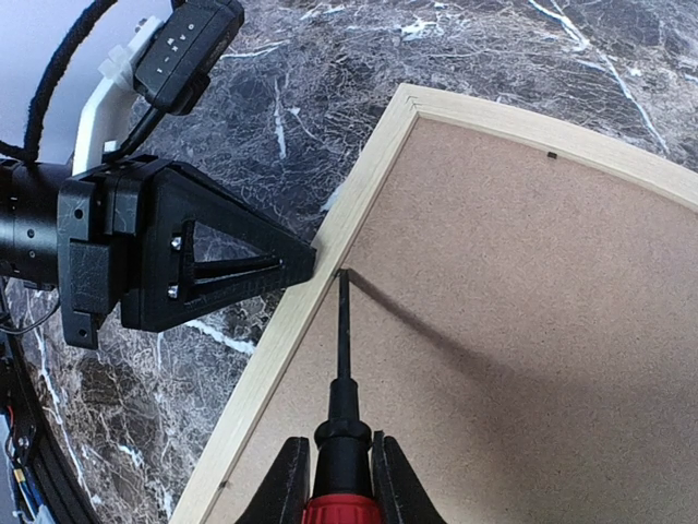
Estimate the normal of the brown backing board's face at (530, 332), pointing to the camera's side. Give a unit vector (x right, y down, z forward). x=-0.34, y=-0.31, z=-0.89
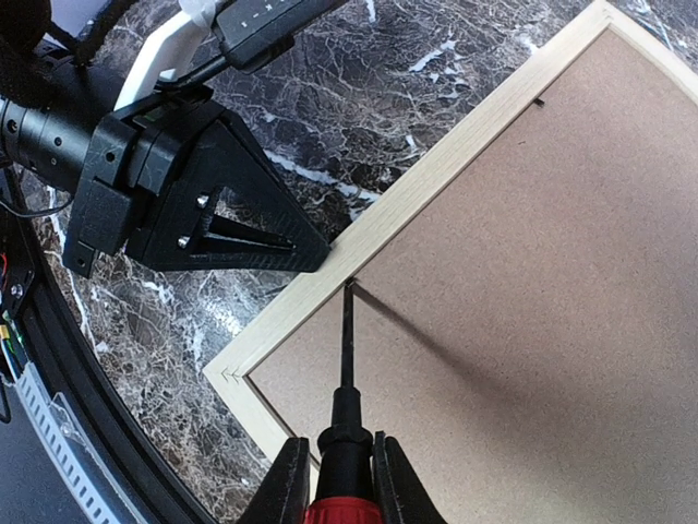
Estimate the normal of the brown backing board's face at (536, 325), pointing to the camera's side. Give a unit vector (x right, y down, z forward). x=-0.24, y=-0.16, z=-0.96
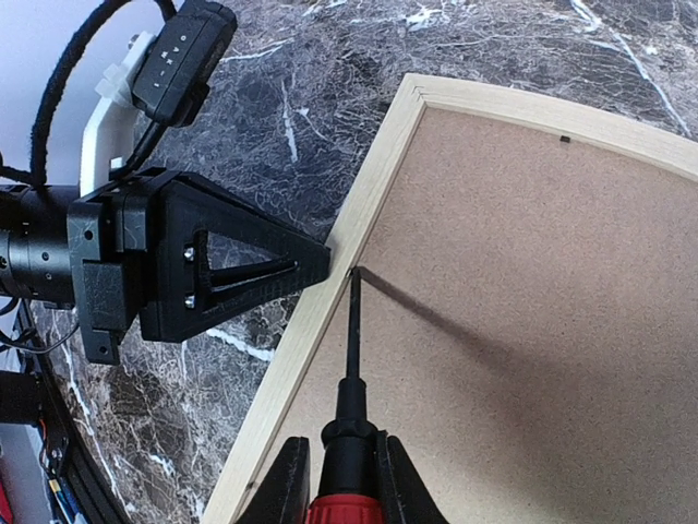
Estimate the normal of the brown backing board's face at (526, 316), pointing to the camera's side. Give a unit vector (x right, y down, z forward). x=-0.44, y=-0.28, z=-0.86
